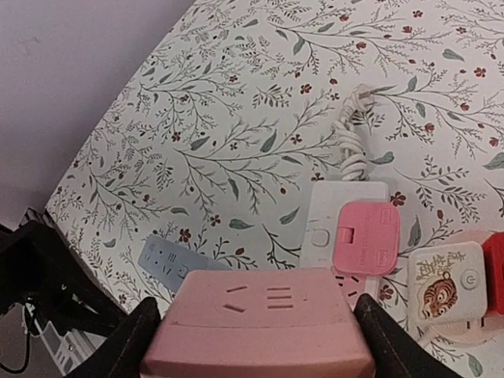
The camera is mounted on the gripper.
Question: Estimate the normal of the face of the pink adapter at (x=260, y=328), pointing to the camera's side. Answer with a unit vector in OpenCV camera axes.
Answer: (-0.03, -0.98, -0.18)

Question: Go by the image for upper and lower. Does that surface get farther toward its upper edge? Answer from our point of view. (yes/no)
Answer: Yes.

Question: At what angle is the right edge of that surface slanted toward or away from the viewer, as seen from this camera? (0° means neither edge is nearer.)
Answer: 3° toward the viewer.

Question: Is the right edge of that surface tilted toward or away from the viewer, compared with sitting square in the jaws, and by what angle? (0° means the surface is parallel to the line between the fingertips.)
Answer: 1° toward the viewer.

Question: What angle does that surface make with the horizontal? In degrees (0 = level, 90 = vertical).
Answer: 57°.

